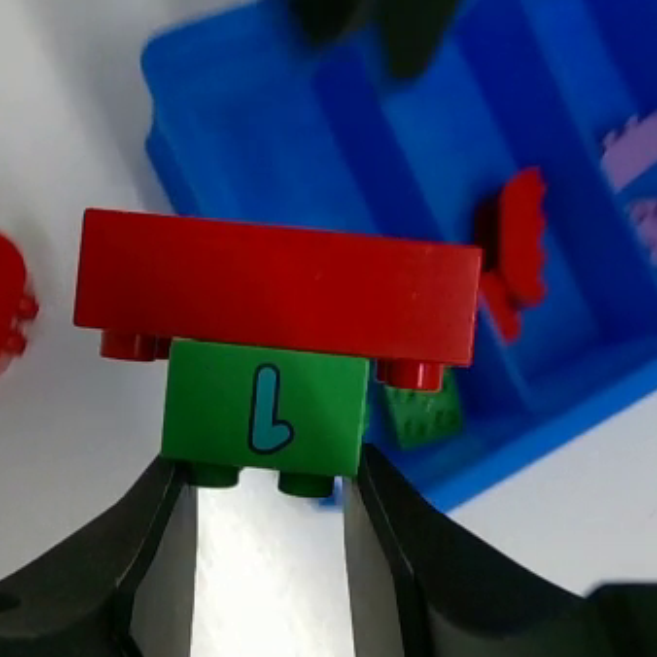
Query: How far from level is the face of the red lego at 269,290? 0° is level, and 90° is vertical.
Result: 15°
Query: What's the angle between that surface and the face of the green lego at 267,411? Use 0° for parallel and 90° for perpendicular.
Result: 4°
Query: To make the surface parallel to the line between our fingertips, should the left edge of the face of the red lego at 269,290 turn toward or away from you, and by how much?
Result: turn it toward me by 1°
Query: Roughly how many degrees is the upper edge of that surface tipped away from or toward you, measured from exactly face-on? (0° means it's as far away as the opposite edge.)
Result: away by 5°
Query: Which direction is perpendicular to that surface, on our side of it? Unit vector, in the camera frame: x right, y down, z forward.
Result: (0.04, -0.04, -1.00)
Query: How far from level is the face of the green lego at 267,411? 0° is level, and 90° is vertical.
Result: 16°
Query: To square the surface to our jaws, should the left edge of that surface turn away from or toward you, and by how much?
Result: 0°
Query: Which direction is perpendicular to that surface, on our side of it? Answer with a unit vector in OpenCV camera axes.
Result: (0.06, 0.02, -1.00)
